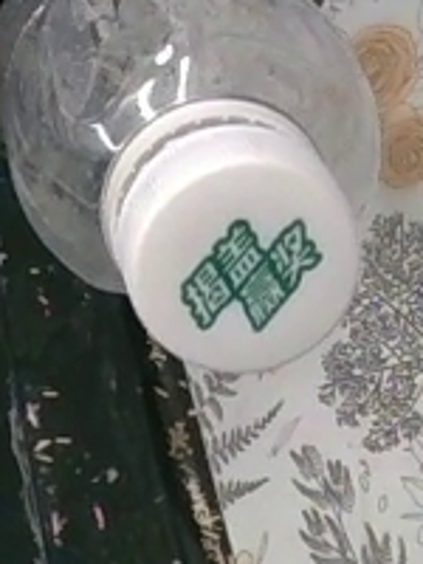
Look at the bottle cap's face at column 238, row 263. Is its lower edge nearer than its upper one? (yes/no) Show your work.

Normal (right, down, forward): [0.08, 0.34, -0.94]
Result: No

